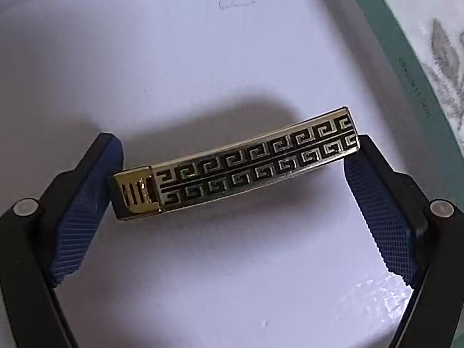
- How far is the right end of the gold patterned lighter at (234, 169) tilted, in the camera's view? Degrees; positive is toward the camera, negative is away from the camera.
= -1
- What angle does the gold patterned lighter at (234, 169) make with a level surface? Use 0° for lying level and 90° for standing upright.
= 3 degrees.
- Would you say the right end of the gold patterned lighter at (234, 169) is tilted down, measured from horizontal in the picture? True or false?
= False.
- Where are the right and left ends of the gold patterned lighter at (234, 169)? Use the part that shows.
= (355, 128) and (111, 200)
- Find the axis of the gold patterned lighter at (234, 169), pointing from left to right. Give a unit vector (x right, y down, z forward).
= x=0.96, y=-0.29, z=0.00
